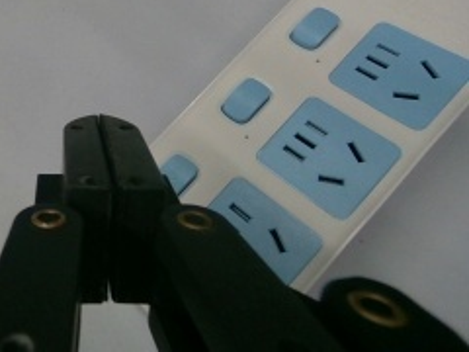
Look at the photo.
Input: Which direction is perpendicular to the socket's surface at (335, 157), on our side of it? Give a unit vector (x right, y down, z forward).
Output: (0.13, -0.30, -0.94)
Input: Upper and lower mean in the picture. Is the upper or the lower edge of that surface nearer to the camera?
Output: the lower edge
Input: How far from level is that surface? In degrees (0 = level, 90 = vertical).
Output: 3°
